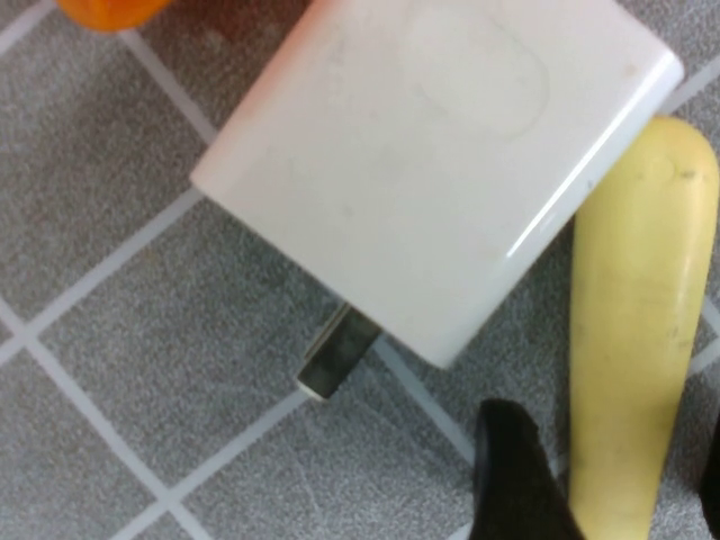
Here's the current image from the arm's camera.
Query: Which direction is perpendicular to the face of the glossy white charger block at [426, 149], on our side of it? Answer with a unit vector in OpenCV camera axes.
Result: x=0.02, y=0.10, z=-0.99
